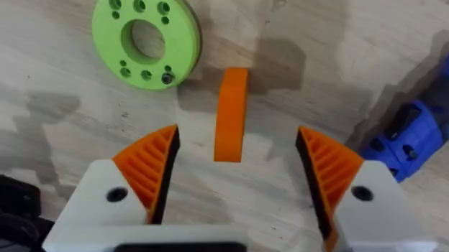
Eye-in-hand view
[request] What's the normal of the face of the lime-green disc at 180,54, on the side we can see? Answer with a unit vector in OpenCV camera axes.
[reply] x=-0.14, y=0.52, z=-0.84
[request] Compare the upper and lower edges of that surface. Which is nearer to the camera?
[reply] Upper
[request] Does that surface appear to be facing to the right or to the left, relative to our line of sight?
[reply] Left
